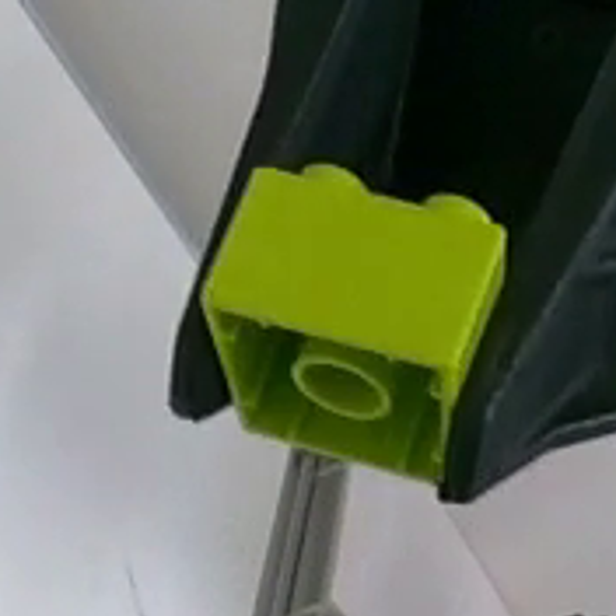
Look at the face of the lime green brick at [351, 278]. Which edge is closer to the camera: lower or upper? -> Lower
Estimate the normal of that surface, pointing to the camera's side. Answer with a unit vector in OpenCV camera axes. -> x=-0.07, y=-0.51, z=-0.86
